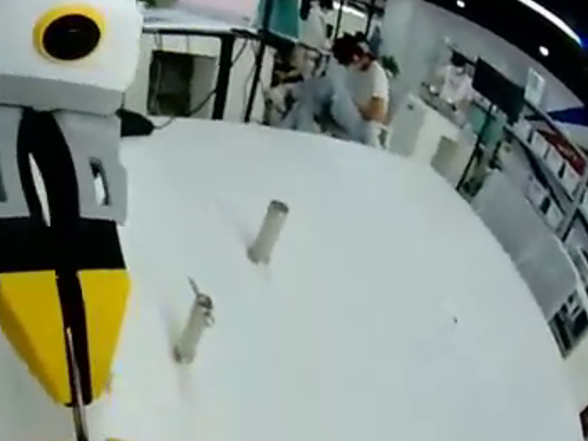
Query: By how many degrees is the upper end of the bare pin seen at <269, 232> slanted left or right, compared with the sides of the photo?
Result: 24 degrees right
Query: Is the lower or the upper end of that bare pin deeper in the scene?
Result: the lower end
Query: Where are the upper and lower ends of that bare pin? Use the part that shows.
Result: <282, 201> and <254, 263>
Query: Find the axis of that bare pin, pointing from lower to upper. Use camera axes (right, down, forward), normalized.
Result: x=0.40, y=-0.78, z=-0.48
